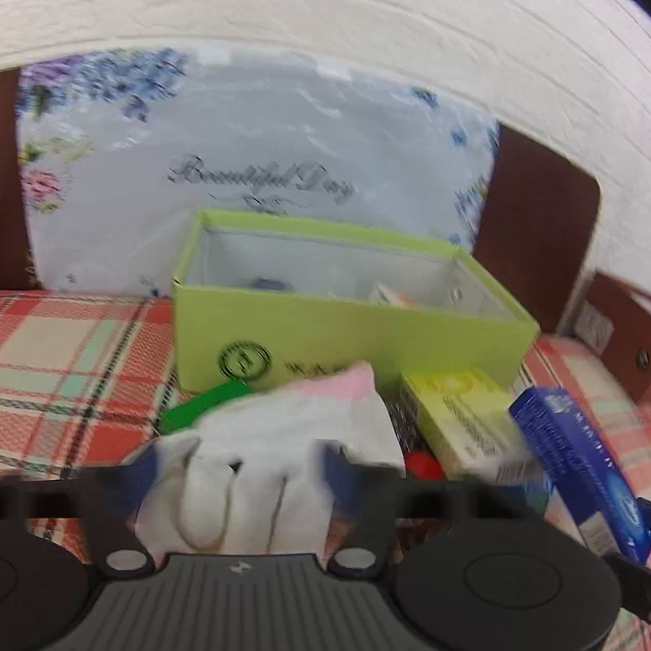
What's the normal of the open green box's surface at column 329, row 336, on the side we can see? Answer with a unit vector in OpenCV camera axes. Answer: x=0.15, y=0.57, z=-0.81
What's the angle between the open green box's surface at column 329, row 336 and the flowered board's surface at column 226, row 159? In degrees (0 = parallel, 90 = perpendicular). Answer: 4 degrees
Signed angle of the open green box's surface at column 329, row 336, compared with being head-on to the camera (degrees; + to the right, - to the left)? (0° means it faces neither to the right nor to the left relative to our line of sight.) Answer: 11
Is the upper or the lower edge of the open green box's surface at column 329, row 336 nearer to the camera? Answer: The upper edge
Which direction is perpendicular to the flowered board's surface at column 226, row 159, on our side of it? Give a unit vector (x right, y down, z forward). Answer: x=0.19, y=0.52, z=-0.83
